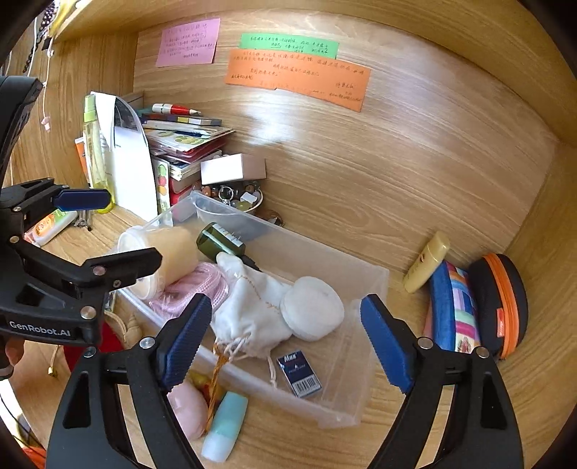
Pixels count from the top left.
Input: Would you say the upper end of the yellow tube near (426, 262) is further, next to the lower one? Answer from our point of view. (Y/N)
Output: N
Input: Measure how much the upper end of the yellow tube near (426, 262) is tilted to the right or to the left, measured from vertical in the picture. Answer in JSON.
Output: {"direction": "right", "degrees": 35}
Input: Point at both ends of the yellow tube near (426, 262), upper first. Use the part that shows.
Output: (445, 234) and (406, 290)
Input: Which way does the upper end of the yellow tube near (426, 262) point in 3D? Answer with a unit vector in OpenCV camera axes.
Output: [0.20, -0.79, -0.58]
